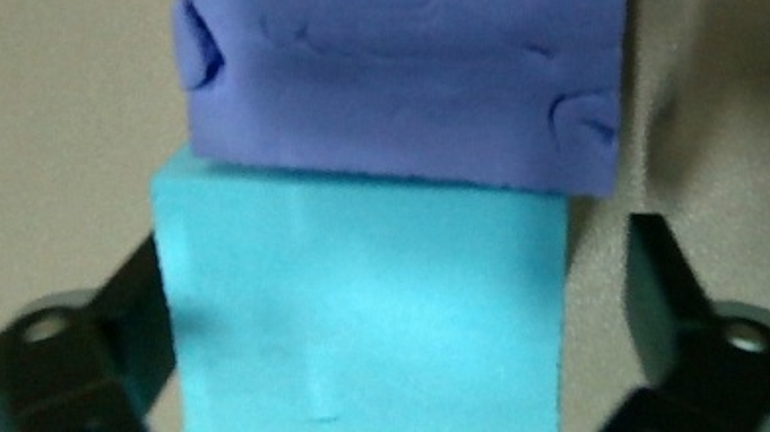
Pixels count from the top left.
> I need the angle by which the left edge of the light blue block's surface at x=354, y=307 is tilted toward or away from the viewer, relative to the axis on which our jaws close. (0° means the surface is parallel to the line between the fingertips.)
4 degrees away.
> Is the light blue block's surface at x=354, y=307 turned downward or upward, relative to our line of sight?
Down.
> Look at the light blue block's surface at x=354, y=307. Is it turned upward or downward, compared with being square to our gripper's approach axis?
Down.
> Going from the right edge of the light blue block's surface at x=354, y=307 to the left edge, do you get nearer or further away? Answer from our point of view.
Further away.
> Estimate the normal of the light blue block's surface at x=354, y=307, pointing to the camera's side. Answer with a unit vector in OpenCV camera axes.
(-0.16, 0.57, -0.81)
